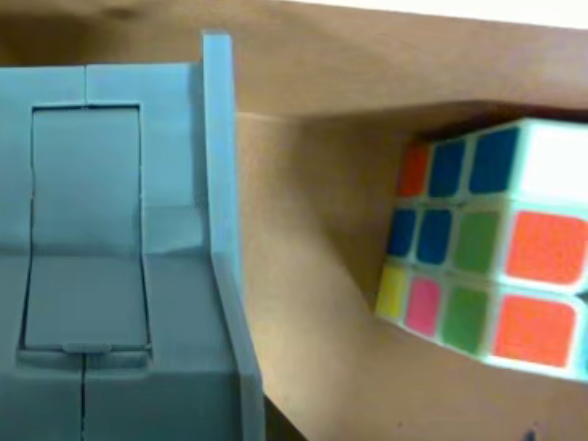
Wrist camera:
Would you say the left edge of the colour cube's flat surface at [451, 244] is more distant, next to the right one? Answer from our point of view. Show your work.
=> Normal (right, down, forward): x=-0.95, y=-0.17, z=-0.25
Result: yes
